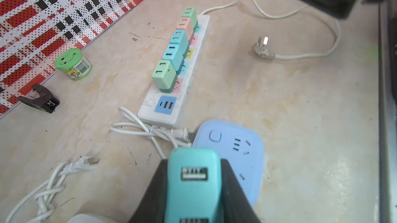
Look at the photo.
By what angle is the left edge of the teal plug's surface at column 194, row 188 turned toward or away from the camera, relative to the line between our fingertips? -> 2° away
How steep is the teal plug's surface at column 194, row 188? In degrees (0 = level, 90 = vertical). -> 17°
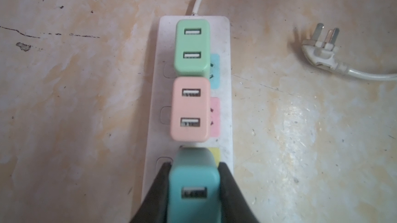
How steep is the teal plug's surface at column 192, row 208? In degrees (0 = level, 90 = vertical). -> 8°
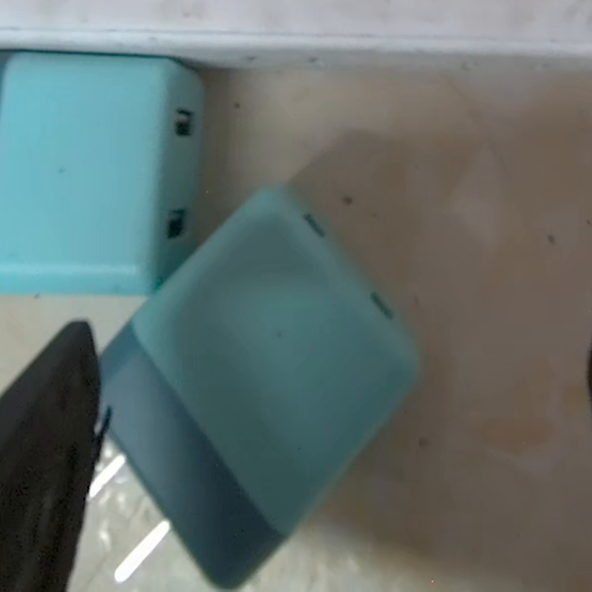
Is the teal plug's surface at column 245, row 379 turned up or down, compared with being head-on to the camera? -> down
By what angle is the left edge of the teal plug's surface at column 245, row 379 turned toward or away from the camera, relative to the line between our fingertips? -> 6° away
